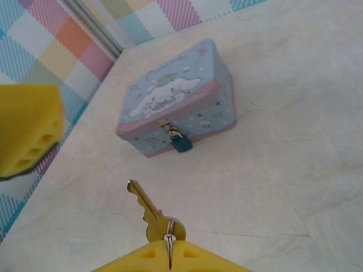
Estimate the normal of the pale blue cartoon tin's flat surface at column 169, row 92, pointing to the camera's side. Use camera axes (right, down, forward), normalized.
(-0.54, -0.55, -0.64)
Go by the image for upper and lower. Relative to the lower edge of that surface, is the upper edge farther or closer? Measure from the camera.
farther
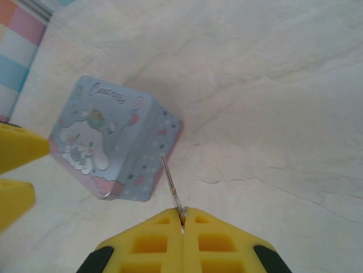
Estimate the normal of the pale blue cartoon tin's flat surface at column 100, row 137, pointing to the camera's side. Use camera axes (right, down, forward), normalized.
(-0.50, -0.30, -0.81)
